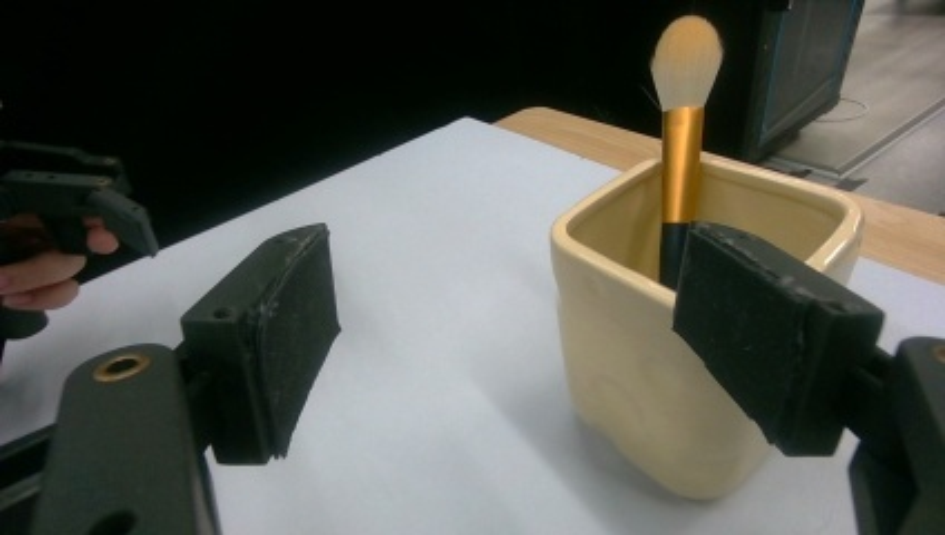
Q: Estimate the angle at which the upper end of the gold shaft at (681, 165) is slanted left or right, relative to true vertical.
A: Left by 4 degrees.
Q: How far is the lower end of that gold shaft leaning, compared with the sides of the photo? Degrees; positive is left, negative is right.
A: 1
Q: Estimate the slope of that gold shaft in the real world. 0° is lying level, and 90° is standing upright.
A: 55 degrees.
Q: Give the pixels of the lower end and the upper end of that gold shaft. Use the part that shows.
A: (680, 221) and (681, 107)
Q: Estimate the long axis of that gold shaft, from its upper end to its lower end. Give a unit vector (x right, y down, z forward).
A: [0.01, 1.00, 0.08]
